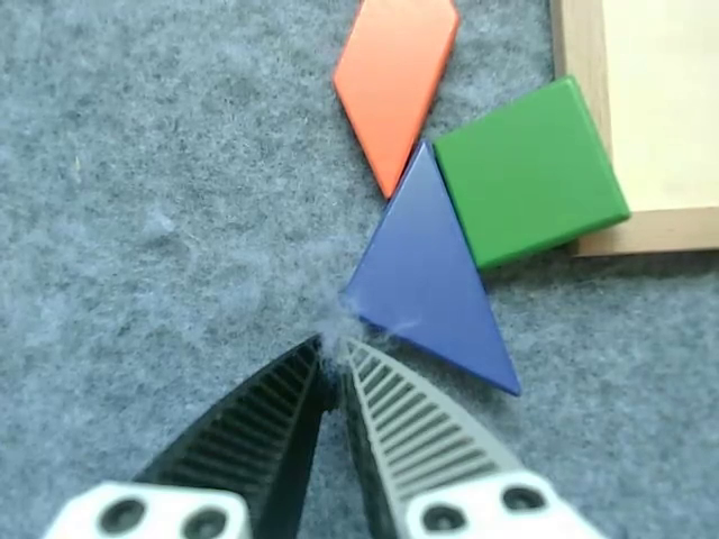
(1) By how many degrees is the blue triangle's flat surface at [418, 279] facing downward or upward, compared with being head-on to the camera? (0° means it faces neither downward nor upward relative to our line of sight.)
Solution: Up by 5°.
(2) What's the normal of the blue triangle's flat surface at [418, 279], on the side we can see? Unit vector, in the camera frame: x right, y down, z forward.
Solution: [-0.02, -0.10, -0.99]
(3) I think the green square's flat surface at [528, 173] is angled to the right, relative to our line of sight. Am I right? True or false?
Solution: False.
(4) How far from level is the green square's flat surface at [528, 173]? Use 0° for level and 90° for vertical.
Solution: 22°.
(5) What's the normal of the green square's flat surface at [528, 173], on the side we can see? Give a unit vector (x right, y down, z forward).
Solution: [-0.45, -0.03, -0.89]
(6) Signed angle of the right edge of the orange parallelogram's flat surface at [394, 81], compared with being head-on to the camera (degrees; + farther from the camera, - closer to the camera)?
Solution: -3
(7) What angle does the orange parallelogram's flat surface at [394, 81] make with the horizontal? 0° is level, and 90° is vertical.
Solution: 2°.
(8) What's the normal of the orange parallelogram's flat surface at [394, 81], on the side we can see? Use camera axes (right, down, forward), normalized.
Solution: [-0.11, -0.05, -0.99]
